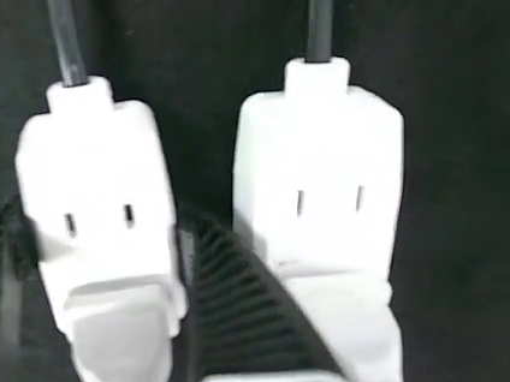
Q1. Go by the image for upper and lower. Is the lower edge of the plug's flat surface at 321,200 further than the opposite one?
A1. Yes

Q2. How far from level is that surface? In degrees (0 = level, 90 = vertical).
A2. 6°

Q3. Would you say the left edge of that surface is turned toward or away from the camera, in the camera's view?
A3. Toward

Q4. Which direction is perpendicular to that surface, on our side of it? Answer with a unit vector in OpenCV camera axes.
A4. x=0.14, y=0.43, z=-0.89

